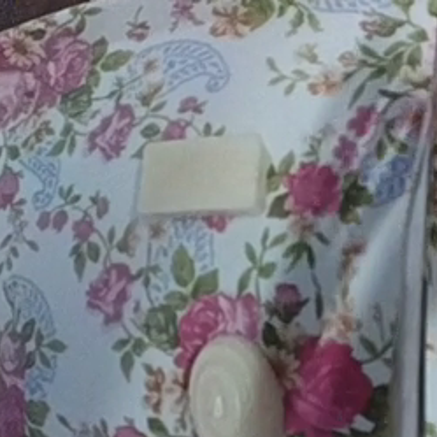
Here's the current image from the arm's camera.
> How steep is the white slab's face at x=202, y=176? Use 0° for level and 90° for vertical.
3 deg
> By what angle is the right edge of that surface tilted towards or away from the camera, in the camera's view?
23 deg towards
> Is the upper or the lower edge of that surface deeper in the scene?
upper
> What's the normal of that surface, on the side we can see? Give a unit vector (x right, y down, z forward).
[-0.36, -0.16, -0.92]
